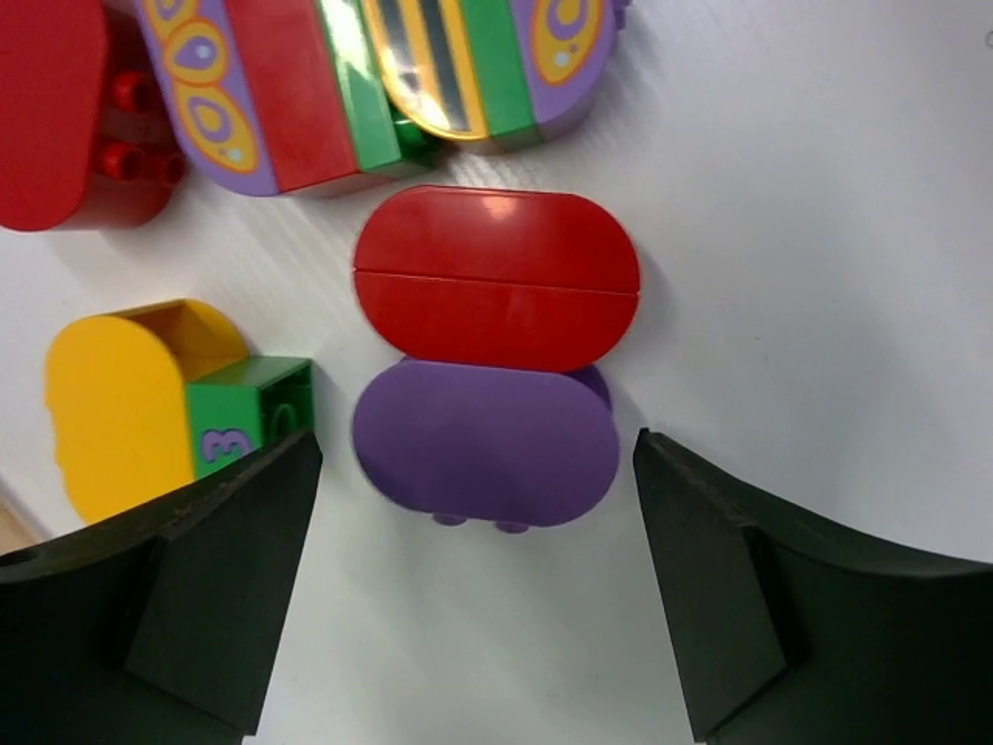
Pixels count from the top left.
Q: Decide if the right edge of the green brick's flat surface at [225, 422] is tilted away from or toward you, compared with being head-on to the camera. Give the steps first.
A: Normal (right, down, forward): x=-0.11, y=0.22, z=-0.97
Result: toward me
